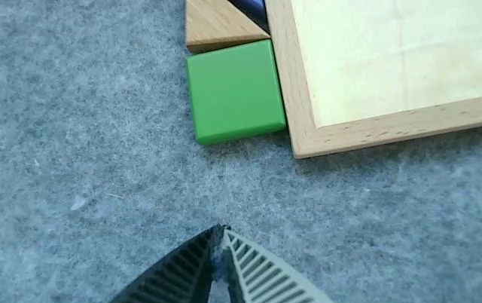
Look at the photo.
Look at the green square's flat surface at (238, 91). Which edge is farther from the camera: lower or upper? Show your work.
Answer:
Normal (right, down, forward): (-0.13, -0.18, -0.97)
Result: upper
